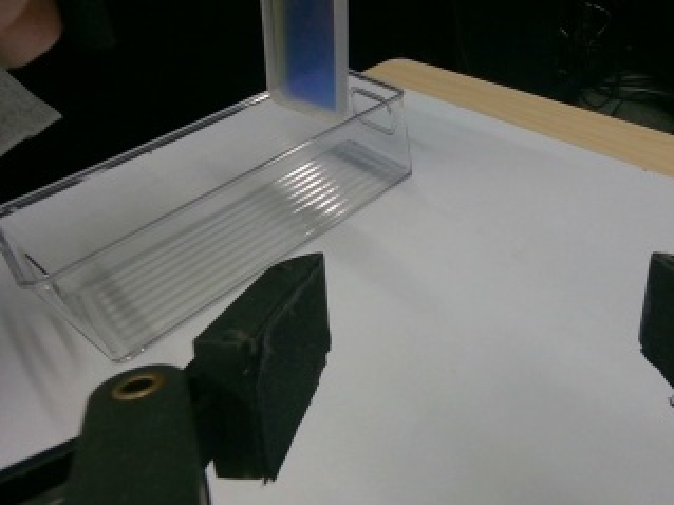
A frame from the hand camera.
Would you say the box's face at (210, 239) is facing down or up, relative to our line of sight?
Up.
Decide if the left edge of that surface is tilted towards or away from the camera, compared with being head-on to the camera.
Away from the camera.
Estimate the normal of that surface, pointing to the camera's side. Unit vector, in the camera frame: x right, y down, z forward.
x=-0.23, y=-0.71, z=-0.66
